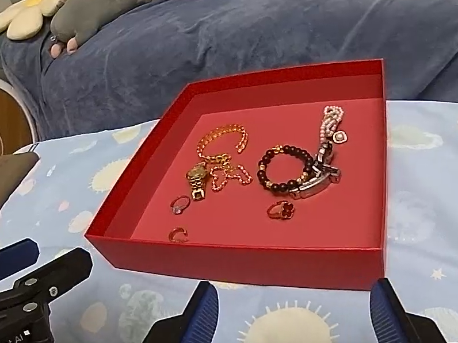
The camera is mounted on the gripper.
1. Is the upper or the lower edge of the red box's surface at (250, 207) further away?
Upper
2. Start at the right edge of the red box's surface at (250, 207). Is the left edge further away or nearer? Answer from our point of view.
Further away
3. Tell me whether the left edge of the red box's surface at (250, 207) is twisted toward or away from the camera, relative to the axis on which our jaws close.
Away
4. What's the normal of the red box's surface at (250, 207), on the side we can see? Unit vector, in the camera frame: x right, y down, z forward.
x=-0.34, y=-0.71, z=-0.62
